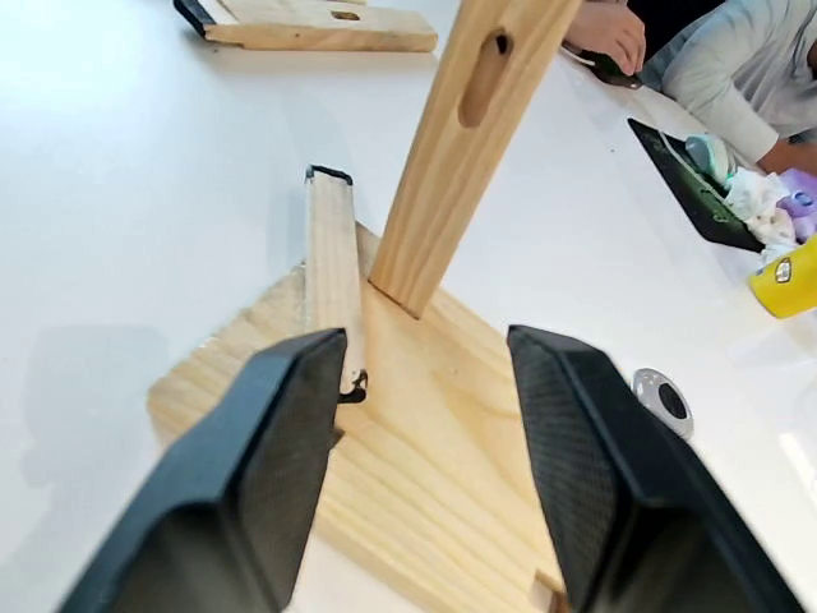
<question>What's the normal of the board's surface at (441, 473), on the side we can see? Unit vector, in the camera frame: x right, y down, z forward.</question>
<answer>x=0.41, y=-0.49, z=-0.77</answer>
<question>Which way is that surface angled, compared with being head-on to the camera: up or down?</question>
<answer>Up</answer>
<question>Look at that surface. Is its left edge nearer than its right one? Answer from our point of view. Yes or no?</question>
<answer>Yes</answer>
